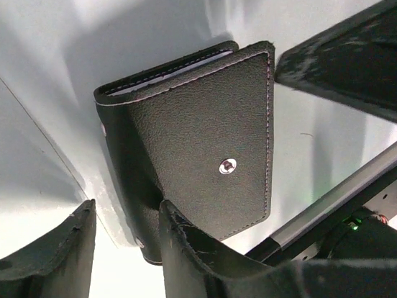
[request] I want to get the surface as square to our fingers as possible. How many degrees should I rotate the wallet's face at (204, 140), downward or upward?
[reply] turn it down by 19 degrees
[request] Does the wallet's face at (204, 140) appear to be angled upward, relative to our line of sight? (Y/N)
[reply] N
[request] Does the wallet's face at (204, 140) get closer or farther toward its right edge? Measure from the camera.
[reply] farther
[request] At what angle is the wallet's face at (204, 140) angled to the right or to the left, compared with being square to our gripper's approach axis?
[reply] right by 20 degrees
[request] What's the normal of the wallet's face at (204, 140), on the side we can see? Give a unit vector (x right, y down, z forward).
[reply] (0.50, 0.44, -0.75)
